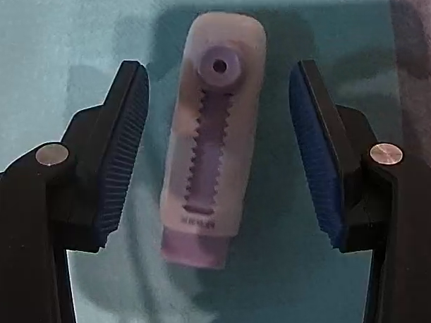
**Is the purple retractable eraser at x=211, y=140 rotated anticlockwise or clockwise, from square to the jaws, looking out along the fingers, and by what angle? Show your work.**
Ends: upper x=225, y=11; lower x=196, y=268
Axis, lower to upper (right, down, forward): [0.11, -0.98, -0.18]
Fingers: [0.01, -0.66, 0.75]
Result: 7 deg clockwise.

